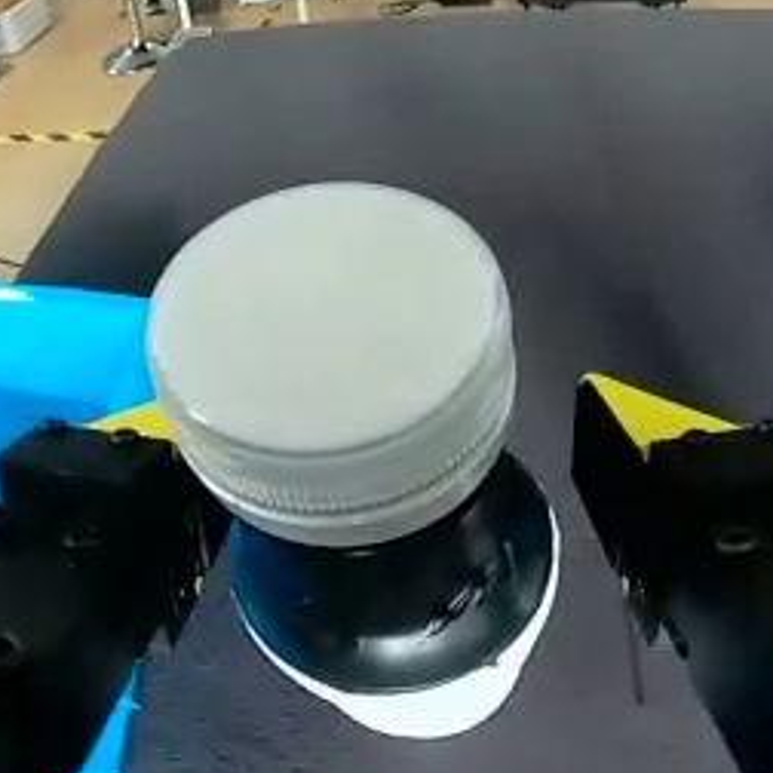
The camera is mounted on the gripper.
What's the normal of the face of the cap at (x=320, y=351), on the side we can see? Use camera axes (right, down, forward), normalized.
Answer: (-0.10, -0.43, -0.90)
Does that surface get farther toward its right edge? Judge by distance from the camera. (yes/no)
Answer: No
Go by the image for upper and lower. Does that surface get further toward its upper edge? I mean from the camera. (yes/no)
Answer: Yes
